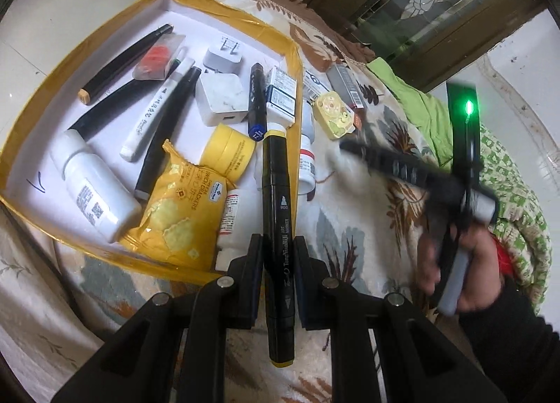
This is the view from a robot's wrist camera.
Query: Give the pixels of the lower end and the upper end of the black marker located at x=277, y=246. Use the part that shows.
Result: x=282, y=367 and x=273, y=123
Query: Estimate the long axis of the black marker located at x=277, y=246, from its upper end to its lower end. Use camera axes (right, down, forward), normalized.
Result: [0.04, 0.97, -0.22]
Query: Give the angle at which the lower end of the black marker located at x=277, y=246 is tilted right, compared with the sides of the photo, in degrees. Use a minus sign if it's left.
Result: 2
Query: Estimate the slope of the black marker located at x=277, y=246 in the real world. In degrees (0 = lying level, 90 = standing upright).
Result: 3 degrees
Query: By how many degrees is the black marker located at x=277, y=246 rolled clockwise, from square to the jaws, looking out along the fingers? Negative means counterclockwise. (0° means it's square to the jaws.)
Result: -3
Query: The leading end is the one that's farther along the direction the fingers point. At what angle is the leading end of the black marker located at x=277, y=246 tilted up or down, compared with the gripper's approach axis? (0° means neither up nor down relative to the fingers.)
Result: 57 degrees up
